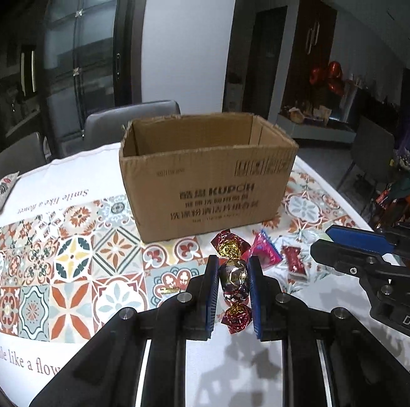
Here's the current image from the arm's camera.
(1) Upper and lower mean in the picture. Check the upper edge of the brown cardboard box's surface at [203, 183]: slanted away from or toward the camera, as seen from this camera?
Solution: toward
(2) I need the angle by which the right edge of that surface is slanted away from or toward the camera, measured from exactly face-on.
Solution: away by 16°
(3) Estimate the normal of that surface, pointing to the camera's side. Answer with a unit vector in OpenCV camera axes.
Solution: x=0.23, y=0.67, z=-0.71
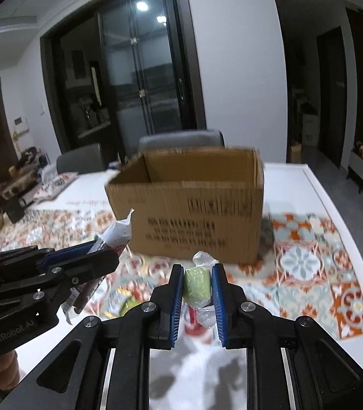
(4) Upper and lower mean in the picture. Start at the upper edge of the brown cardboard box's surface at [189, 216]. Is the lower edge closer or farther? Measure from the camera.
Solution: farther
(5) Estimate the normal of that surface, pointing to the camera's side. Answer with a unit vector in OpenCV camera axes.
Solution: x=-0.29, y=0.58, z=-0.77
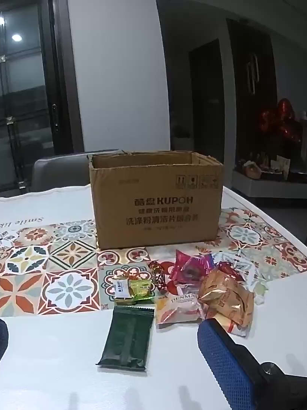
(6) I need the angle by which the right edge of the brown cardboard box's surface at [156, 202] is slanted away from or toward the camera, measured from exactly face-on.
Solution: away by 14°
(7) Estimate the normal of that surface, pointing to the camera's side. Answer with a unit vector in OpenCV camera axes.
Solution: x=0.22, y=0.39, z=-0.89
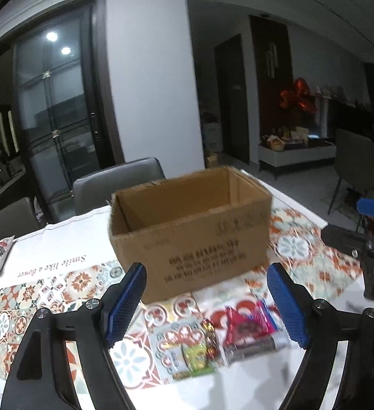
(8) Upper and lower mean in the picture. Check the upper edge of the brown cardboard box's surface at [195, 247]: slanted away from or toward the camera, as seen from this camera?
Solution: toward
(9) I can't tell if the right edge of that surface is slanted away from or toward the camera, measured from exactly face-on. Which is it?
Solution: away
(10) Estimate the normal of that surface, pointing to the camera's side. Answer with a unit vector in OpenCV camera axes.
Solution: x=0.25, y=0.46, z=-0.85
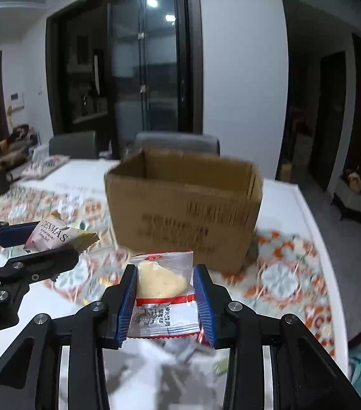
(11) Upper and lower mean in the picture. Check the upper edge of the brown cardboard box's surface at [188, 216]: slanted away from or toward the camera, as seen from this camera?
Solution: toward
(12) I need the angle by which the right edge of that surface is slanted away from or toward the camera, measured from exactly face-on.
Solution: toward by 20°
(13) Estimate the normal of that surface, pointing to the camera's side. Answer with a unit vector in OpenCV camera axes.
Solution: x=-0.31, y=0.53, z=-0.79
